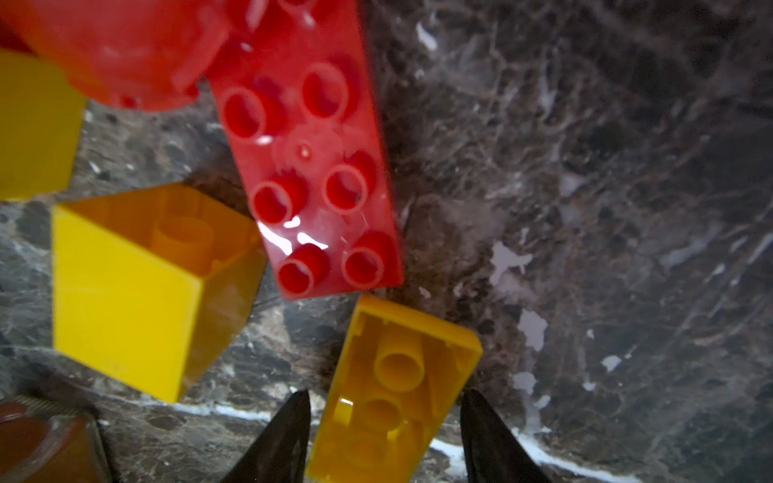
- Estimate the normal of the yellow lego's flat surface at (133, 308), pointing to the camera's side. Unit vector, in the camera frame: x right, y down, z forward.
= (-0.08, 0.32, -0.94)
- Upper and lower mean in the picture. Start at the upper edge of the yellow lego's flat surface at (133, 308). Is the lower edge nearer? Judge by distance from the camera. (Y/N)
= N
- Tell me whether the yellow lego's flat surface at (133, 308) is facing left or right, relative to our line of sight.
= left
